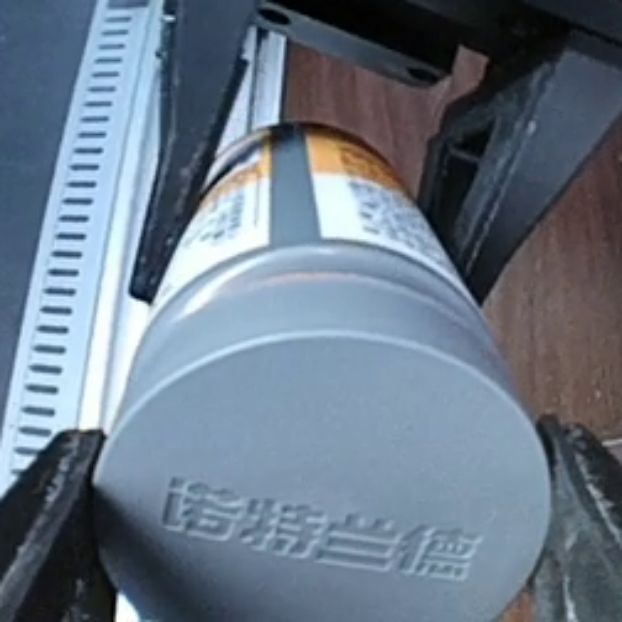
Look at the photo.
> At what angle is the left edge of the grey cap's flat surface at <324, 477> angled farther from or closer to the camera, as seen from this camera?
closer to the camera by 4 deg
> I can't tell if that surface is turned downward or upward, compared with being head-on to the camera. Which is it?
downward
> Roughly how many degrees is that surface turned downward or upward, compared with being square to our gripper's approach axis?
upward by 20 deg
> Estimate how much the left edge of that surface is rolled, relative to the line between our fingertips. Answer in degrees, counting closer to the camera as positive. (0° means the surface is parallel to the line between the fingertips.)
3
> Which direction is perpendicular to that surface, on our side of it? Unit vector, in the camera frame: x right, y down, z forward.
[0.05, 0.40, -0.92]
